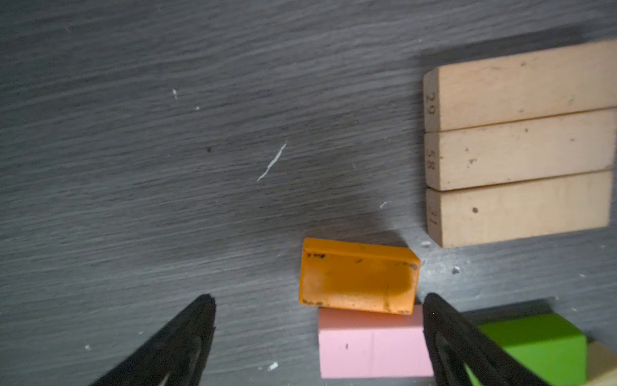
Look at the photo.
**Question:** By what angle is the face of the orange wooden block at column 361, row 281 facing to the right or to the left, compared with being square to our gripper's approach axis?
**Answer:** 2 deg left

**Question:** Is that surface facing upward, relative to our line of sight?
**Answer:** no

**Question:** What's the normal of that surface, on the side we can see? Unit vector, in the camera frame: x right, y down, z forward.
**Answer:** [-0.05, 0.23, -0.97]

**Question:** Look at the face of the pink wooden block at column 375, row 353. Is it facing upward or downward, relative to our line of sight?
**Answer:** down

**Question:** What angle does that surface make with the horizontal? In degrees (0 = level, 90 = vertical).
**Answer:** 1 deg

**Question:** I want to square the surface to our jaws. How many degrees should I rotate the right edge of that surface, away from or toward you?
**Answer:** turn it 2 deg away from me

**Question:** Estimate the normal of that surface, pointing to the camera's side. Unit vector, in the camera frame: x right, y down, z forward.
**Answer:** [-0.06, 0.21, -0.98]

